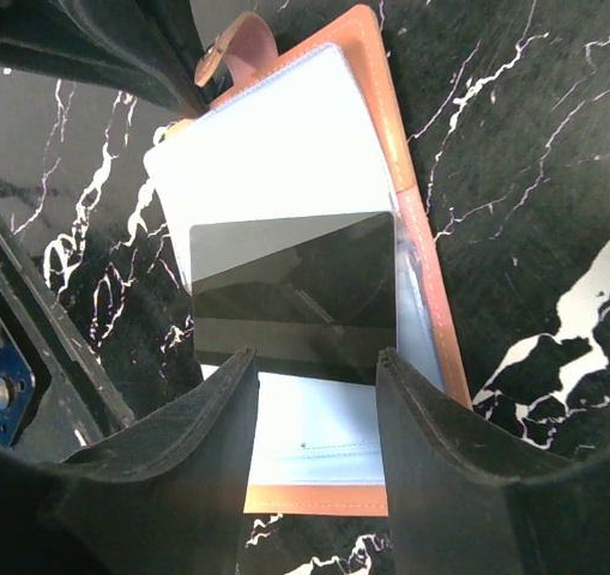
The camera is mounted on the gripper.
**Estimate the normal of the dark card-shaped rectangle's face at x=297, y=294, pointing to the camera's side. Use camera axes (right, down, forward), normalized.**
(-0.53, 0.07, -0.85)

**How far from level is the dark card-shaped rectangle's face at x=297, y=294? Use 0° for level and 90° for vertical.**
4°

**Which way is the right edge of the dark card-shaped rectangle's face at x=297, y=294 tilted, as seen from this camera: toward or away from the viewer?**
toward

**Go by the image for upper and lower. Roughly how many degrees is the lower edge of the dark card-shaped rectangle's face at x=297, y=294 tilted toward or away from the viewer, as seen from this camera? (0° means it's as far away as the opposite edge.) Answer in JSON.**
{"direction": "away", "degrees": 5}

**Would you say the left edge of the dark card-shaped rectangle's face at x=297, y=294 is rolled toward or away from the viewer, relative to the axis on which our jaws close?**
away

